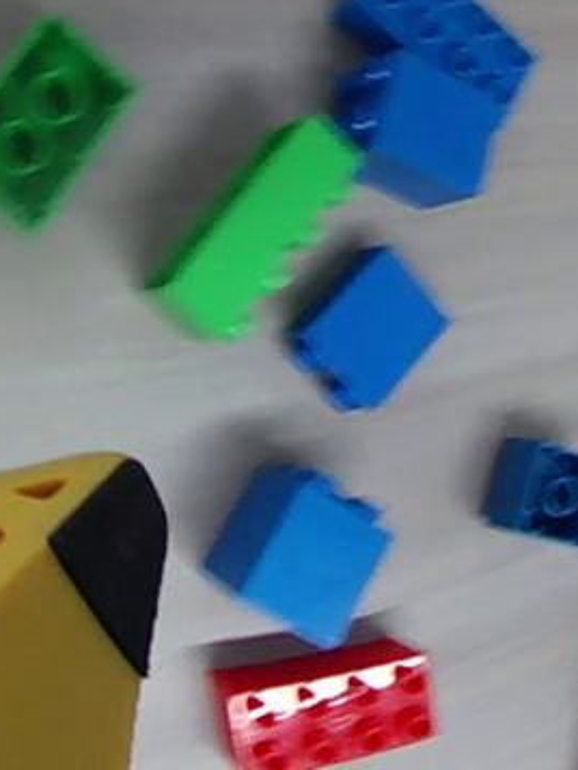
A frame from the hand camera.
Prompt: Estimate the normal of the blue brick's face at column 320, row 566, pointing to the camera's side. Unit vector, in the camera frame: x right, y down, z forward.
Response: [0.42, 0.02, -0.91]

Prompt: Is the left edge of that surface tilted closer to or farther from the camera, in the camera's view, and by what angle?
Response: 27° closer to the camera

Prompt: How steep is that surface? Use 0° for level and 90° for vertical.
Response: 1°

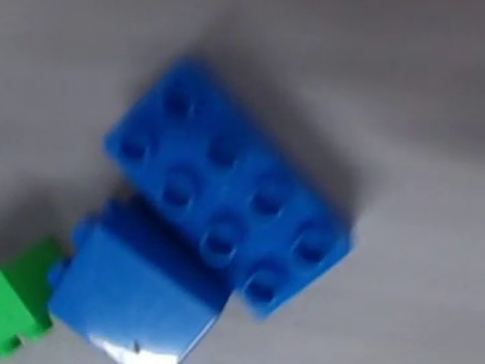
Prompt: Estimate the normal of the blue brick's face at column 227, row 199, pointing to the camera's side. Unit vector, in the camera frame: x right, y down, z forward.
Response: [-0.10, 0.22, -0.97]

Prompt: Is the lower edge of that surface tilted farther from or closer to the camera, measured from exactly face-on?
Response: farther from the camera

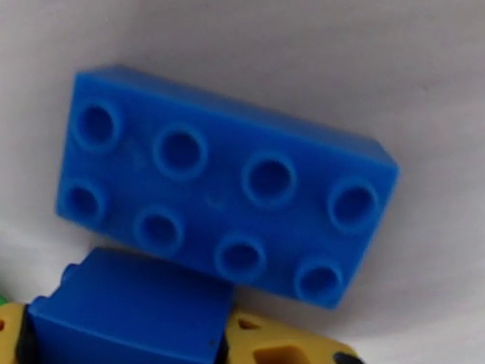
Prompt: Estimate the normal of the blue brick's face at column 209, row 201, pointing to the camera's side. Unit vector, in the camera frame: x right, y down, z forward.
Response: [-0.07, 0.31, -0.95]

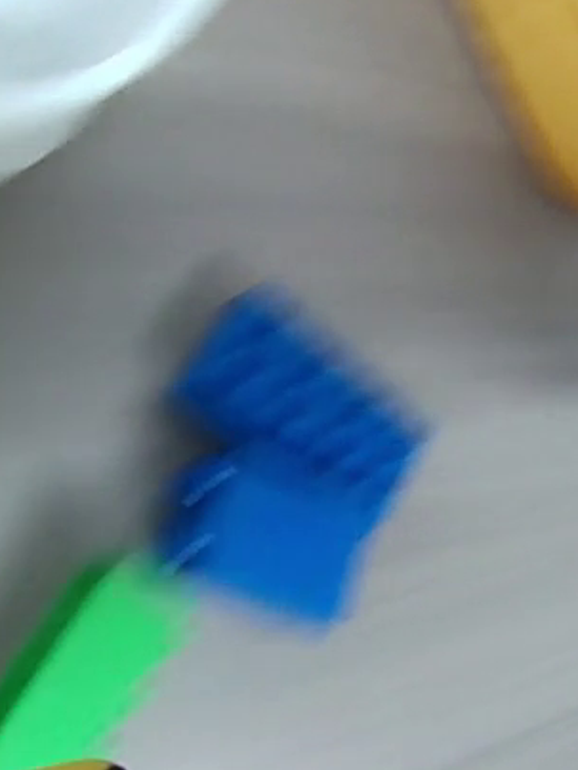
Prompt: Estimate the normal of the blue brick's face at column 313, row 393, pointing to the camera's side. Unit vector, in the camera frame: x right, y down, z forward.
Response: [0.36, -0.10, -0.93]

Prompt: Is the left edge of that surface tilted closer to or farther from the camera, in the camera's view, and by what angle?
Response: 23° closer to the camera

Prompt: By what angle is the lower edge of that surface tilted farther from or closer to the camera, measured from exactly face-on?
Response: 6° closer to the camera

